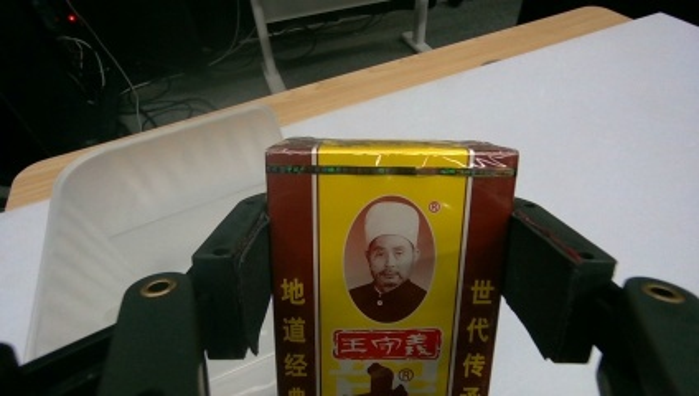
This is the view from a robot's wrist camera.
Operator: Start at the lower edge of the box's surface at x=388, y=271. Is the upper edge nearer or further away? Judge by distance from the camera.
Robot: nearer
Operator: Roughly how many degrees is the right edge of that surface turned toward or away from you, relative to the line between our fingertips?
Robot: 0°
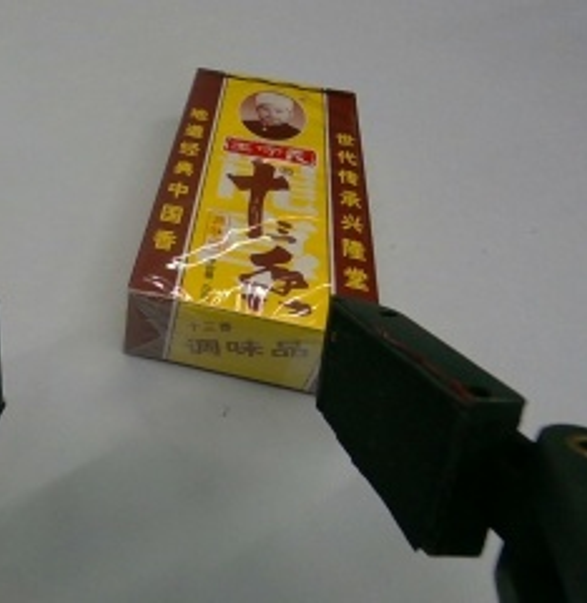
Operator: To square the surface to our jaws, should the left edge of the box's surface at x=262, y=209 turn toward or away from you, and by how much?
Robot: turn it 2° away from me
